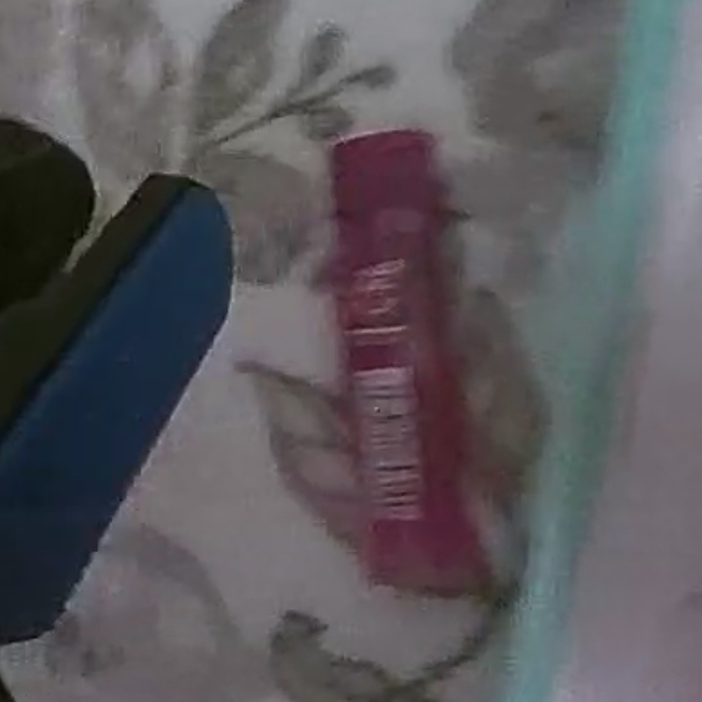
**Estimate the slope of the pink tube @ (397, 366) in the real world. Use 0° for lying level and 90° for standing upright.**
0 degrees

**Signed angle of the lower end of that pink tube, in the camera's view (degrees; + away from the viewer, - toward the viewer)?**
-3

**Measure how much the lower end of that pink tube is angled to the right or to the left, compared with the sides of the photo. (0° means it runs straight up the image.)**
6 degrees right

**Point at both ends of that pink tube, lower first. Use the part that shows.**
(426, 599) and (379, 131)

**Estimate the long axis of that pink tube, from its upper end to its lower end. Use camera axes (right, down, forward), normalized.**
(0.06, 1.00, -0.06)

